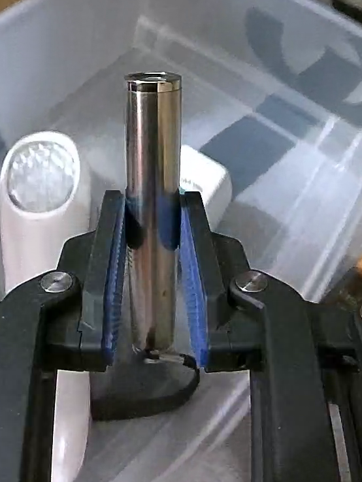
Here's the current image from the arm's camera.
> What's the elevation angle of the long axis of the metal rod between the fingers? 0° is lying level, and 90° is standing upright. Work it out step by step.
Ends: upper x=152, y=72; lower x=153, y=353
Axis, lower to upper (right, down, forward): [0.02, -0.89, -0.45]
Up: [0.12, -0.35, -0.93]
Result: 47°
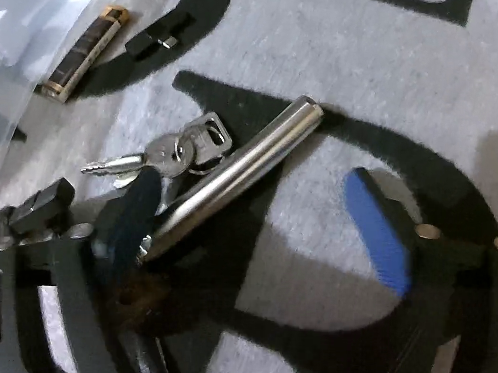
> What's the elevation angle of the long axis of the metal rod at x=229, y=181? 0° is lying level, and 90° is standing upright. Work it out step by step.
Ends: right x=317, y=103; left x=139, y=254
Axis, left to right (right, down, forward): [0.73, -0.66, 0.16]
Up: [-0.09, -0.28, -0.96]
Result: 2°
